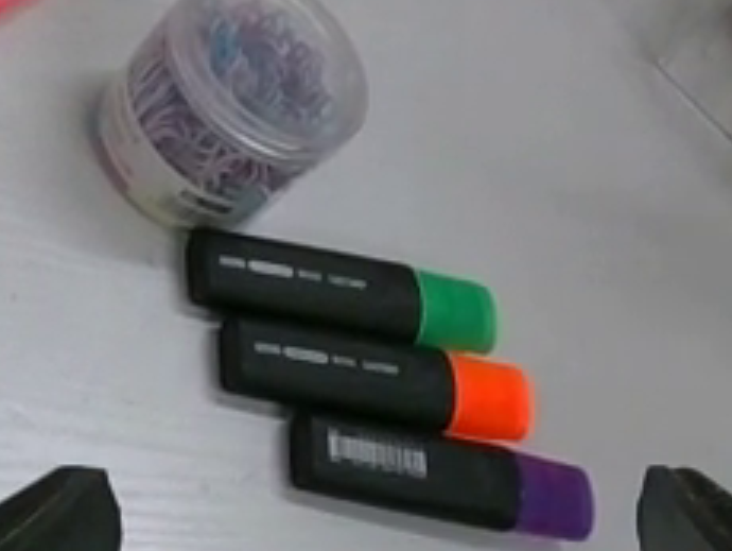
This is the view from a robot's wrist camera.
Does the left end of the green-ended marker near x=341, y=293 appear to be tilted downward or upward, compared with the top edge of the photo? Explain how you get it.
Ends: left x=179, y=263; right x=499, y=323
Result: Up.
